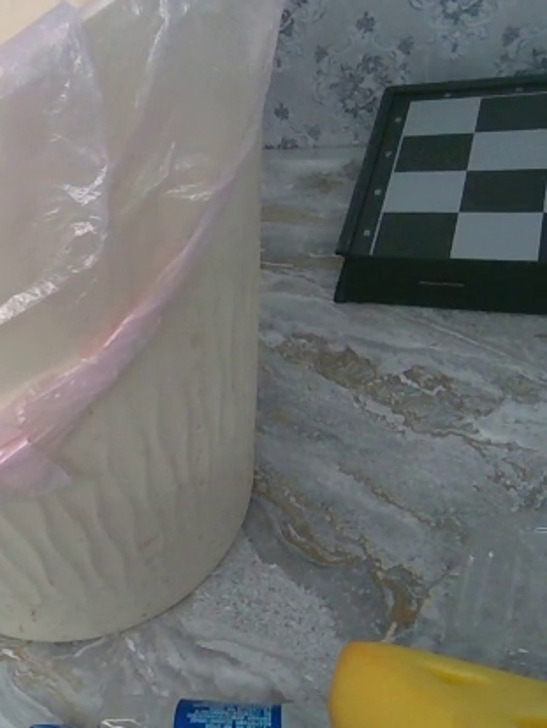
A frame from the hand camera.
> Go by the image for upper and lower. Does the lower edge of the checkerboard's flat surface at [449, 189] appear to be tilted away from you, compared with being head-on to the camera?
No
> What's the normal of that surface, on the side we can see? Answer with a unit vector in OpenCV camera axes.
(-0.04, -0.65, -0.76)
